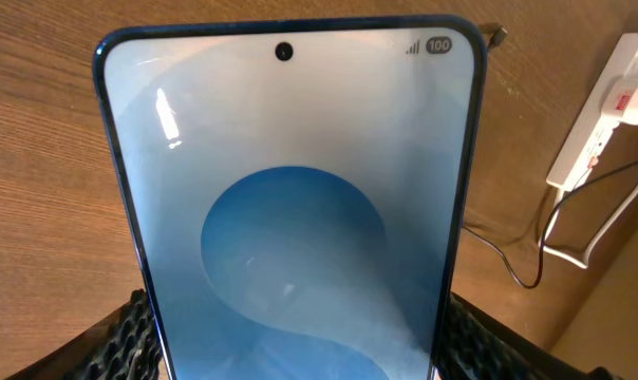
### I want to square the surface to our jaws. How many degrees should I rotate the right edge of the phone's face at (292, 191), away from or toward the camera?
Turn it 2 degrees away from the camera.

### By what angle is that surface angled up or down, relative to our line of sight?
22 degrees down.

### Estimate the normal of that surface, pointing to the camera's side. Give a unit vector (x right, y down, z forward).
[0.02, 0.36, -0.93]

